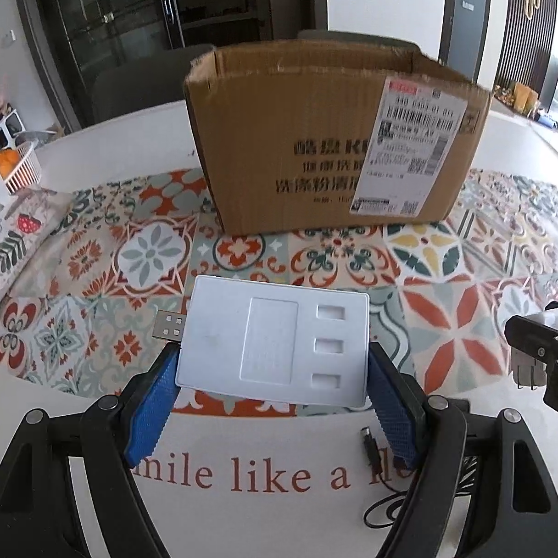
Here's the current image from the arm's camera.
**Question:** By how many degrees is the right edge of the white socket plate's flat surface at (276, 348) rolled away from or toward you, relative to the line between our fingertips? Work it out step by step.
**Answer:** Normal (right, down, forward): x=0.04, y=-0.37, z=-0.93
Line between the fingertips: x=1.00, y=0.01, z=0.04
Result: 0°

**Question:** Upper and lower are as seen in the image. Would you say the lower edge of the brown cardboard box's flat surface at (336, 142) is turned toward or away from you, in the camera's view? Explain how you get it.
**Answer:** Normal (right, down, forward): x=0.06, y=0.83, z=-0.55
Result: away from me

